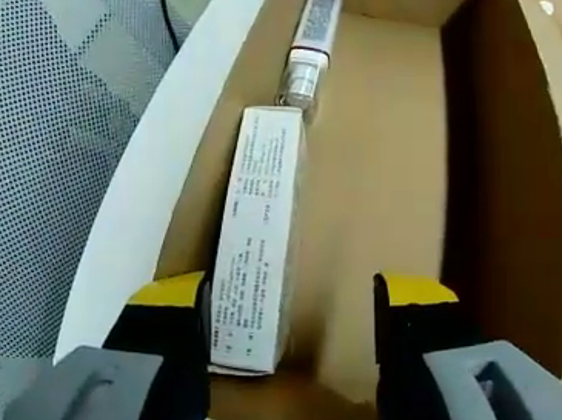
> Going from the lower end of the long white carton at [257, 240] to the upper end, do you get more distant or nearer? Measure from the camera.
more distant
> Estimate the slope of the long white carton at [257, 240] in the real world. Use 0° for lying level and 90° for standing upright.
2 deg
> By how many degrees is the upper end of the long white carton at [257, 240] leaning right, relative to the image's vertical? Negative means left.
7
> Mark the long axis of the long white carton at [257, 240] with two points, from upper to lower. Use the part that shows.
[274, 105] and [243, 374]
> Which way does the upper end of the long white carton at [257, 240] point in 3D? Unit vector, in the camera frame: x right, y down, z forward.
x=0.10, y=-0.96, z=0.26
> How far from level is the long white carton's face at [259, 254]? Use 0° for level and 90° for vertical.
3 deg
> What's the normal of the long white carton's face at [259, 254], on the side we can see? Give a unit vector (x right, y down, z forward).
x=-0.06, y=-0.27, z=-0.96
